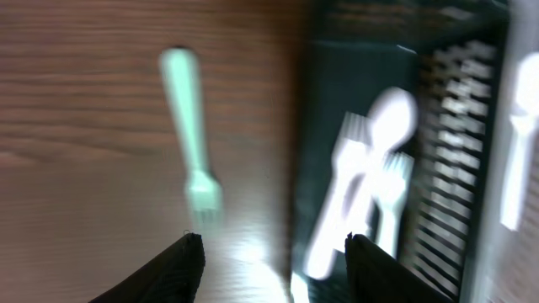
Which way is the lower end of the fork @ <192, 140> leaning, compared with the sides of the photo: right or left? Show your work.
Ends: lower <210, 227>; upper <173, 48>
Result: right
